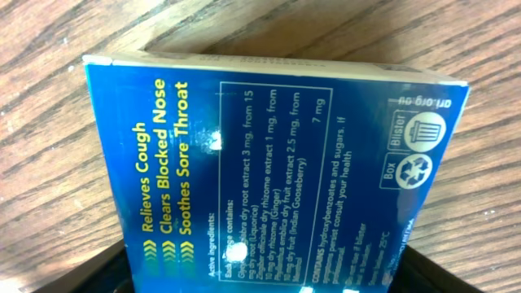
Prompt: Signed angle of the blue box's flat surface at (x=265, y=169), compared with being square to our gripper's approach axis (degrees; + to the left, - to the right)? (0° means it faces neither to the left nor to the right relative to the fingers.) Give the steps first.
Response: Normal (right, down, forward): x=-0.01, y=0.33, z=-0.95
Fingers: x=0.00, y=-0.42, z=0.91
Result: 0

